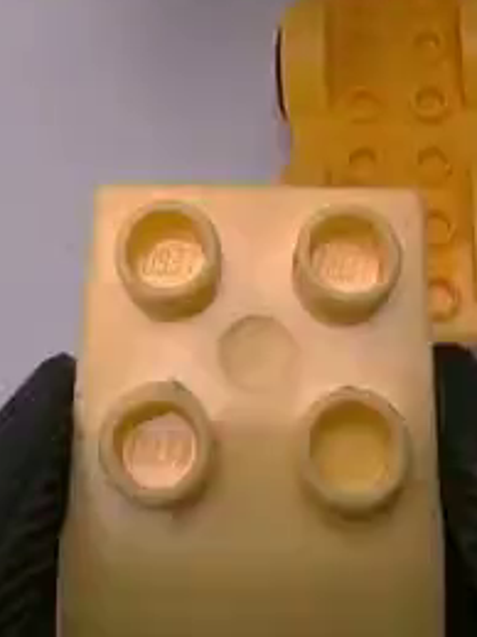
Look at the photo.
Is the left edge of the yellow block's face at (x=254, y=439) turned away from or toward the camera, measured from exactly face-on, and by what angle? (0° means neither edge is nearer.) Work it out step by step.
Normal (right, down, forward): (-0.04, -0.17, -0.98)
Result: Away by 1 degree
